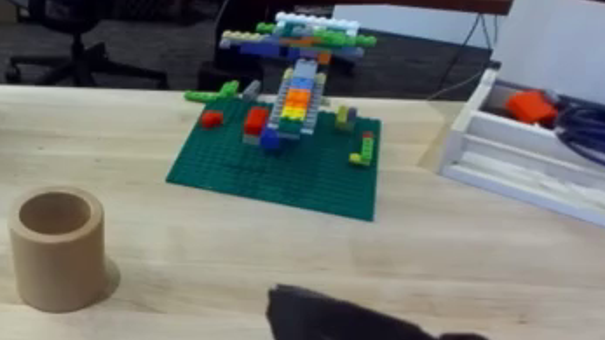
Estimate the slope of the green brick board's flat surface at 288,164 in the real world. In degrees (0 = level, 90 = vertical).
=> 1°
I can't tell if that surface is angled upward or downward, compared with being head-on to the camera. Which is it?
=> Up
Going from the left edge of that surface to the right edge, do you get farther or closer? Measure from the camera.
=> Farther
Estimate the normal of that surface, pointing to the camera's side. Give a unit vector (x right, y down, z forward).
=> x=0.16, y=-0.83, z=-0.53
